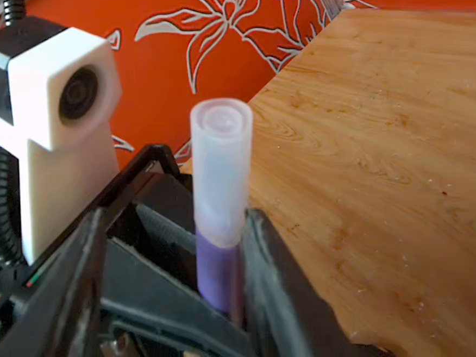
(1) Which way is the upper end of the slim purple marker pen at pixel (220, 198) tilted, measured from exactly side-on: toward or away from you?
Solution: Toward
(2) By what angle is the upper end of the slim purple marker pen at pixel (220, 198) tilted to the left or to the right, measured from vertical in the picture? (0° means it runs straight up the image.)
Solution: Right by 1°
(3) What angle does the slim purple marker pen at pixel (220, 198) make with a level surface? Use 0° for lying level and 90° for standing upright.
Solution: 60°
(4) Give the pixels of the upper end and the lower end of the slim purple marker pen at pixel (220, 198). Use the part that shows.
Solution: (222, 98) and (217, 321)
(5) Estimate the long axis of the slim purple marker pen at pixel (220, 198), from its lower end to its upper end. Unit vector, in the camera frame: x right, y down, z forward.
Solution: x=0.06, y=-0.71, z=-0.70
